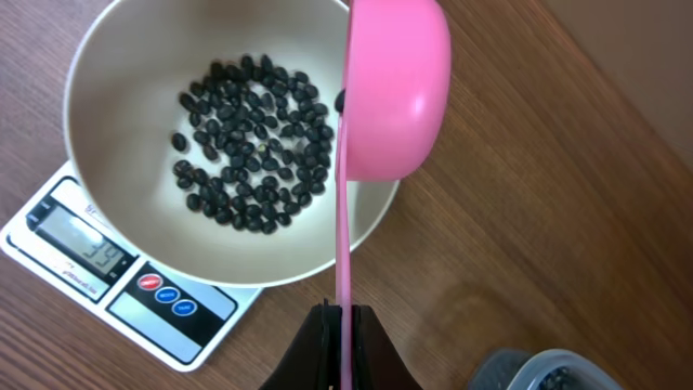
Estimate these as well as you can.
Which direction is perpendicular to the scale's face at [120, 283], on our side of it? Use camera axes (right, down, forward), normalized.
x=0.23, y=0.00, z=-0.97
